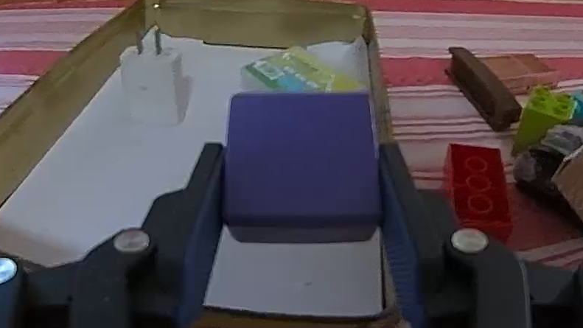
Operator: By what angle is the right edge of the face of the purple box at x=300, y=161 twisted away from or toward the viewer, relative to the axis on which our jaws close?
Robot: 0 deg.
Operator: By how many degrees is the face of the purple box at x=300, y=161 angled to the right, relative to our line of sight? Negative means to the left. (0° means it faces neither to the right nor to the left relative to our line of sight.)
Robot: 1
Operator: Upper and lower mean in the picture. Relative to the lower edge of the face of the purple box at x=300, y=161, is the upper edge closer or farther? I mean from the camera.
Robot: Farther.
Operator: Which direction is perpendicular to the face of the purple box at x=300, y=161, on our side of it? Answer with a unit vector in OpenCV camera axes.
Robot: (0.00, -0.40, -0.92)
